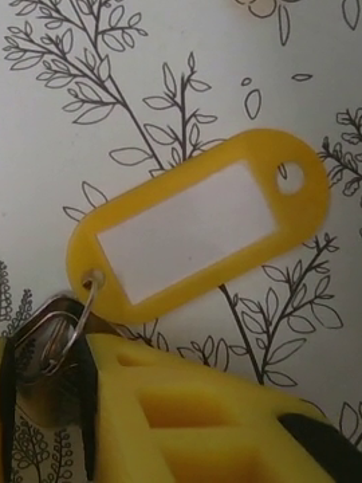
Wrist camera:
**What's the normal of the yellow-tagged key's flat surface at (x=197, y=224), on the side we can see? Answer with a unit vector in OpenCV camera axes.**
(0.20, 0.17, -0.96)

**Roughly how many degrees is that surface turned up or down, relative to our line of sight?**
down by 8°

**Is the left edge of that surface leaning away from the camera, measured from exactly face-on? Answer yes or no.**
no

